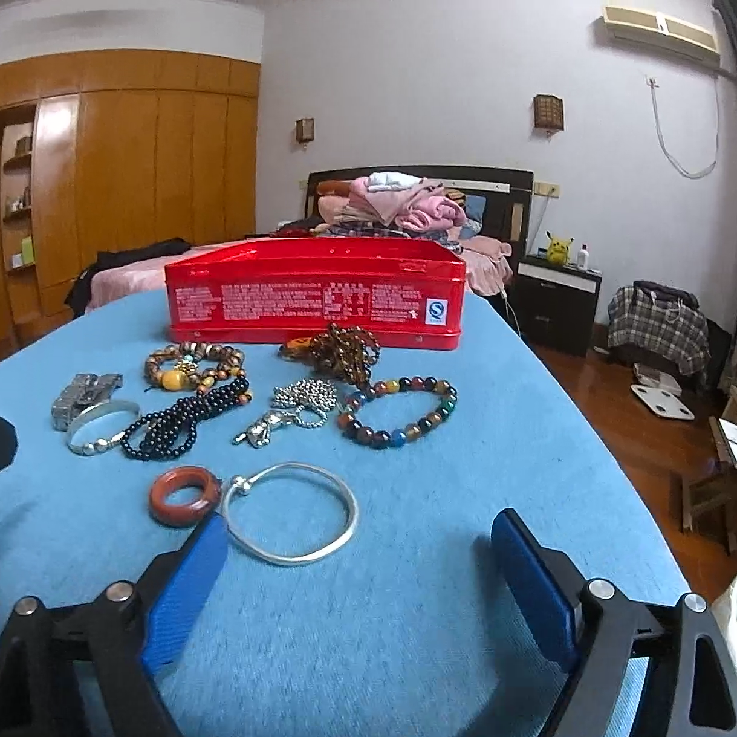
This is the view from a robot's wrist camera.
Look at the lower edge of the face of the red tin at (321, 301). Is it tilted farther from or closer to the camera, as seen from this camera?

farther from the camera

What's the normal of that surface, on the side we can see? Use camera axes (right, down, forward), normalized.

[-0.05, 0.38, -0.92]

